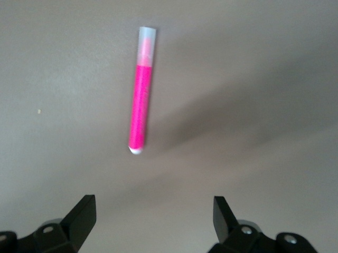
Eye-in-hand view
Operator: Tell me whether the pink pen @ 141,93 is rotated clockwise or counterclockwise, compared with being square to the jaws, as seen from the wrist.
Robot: Clockwise.
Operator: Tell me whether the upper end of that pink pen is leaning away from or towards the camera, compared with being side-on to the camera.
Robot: Towards.
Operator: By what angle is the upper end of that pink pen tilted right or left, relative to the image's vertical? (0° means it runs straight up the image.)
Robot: Right by 6 deg.
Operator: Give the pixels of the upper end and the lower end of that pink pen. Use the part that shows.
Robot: 148,27 and 135,154
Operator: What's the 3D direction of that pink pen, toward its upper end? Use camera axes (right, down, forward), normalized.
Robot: (0.15, -0.94, -0.30)
